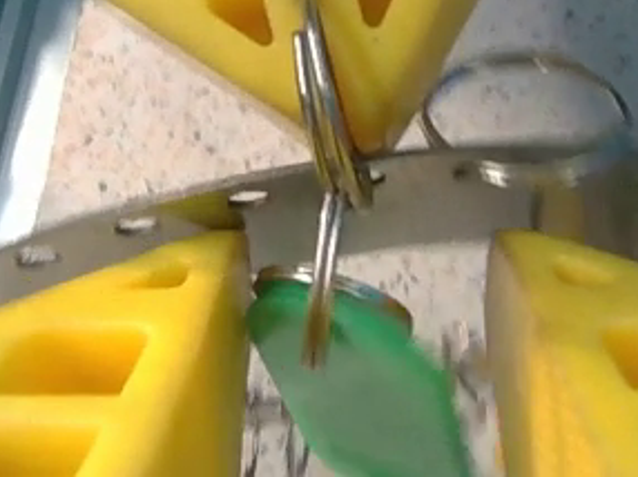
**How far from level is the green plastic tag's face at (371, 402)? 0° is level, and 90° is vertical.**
76°.

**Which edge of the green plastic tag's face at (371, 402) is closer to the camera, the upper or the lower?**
The upper edge.

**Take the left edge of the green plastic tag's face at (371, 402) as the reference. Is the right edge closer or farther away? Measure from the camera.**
Closer.

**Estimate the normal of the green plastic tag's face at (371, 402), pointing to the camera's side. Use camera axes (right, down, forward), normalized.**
x=-0.15, y=0.77, z=-0.62

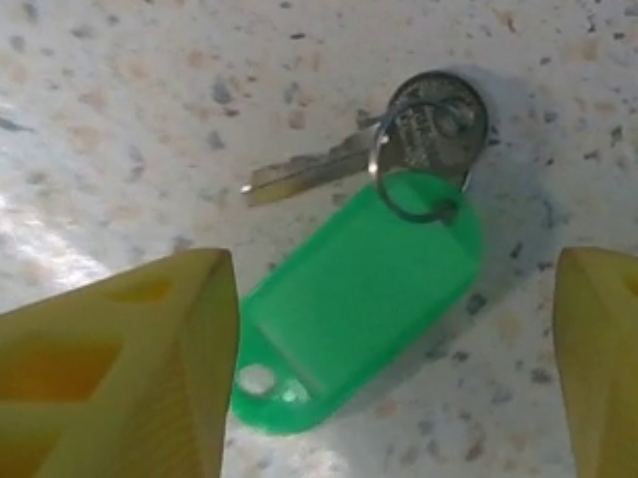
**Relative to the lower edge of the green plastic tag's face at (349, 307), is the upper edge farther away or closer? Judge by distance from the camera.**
Closer.

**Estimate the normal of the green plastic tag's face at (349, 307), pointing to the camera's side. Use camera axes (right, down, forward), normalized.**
x=-0.09, y=0.24, z=-0.97

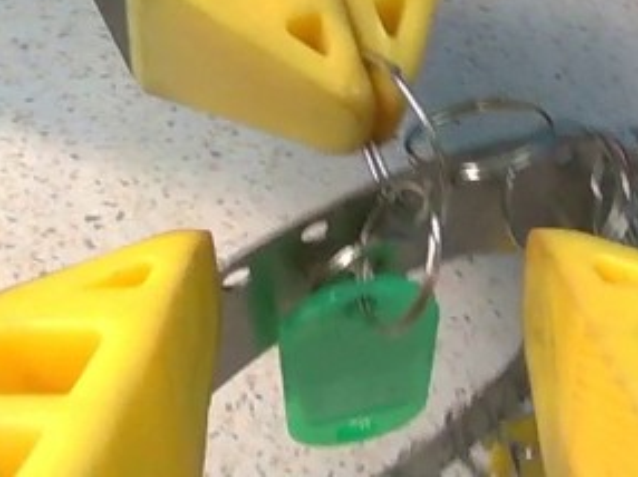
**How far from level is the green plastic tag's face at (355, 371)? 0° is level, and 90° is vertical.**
76°.

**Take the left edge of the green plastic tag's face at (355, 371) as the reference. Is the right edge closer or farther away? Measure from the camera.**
Farther away.

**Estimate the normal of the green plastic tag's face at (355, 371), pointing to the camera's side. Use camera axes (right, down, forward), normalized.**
x=0.23, y=0.64, z=-0.73

